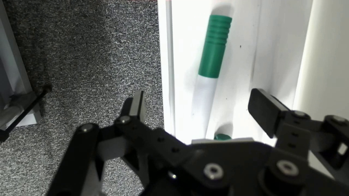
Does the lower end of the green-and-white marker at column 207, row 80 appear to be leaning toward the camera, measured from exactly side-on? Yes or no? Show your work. Ends: lower column 195, row 139; upper column 220, row 15
Axis, upper to lower (right, down, forward): (-0.14, 0.94, 0.32)
Result: no
